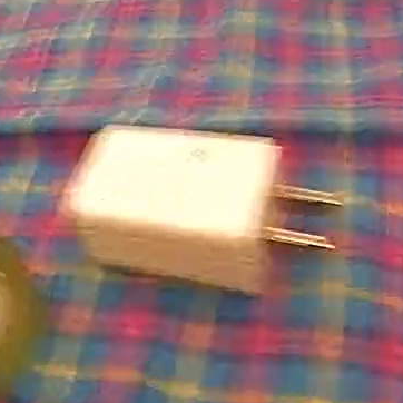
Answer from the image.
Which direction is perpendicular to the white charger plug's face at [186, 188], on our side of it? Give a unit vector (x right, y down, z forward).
x=-0.16, y=-0.65, z=-0.75
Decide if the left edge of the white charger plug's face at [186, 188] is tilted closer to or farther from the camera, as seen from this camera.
Farther
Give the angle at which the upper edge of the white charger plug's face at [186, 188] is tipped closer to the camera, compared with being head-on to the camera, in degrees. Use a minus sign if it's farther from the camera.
-42
